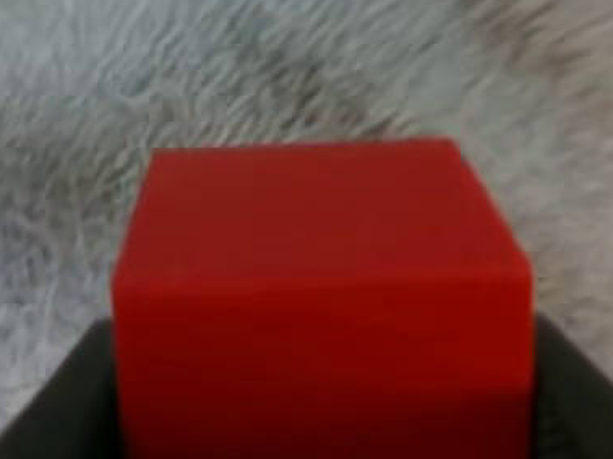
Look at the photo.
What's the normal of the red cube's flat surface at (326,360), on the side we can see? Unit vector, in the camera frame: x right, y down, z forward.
(0.07, 0.30, -0.95)

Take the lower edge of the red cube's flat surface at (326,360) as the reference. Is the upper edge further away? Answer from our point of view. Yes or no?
no

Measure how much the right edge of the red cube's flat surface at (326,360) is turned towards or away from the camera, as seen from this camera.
away from the camera by 6°

